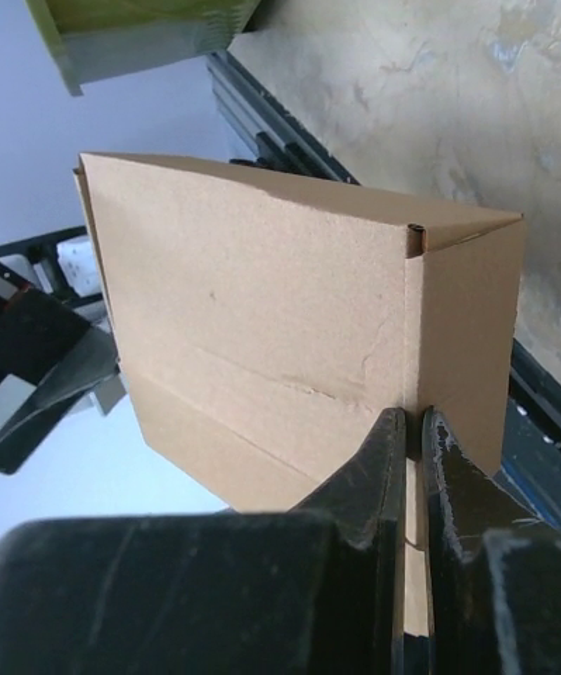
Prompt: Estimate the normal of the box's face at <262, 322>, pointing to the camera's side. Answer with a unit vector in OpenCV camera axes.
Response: (-0.79, 0.30, -0.54)

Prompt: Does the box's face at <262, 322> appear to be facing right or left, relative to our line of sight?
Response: left

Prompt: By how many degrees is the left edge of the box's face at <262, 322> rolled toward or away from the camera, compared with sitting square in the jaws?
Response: away by 39 degrees

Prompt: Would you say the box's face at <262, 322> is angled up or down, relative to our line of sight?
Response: down

